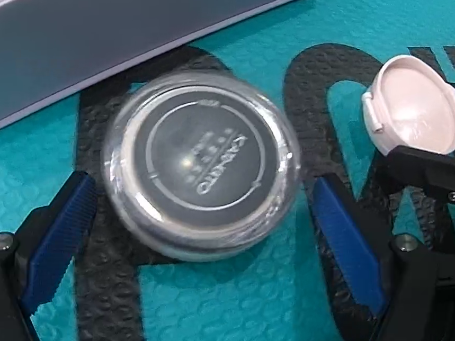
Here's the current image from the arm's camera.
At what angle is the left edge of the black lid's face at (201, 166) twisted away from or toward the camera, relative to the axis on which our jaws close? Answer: toward by 5 degrees
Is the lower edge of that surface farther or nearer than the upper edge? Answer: nearer
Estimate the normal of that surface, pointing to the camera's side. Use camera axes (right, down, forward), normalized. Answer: [0.16, -0.26, -0.95]
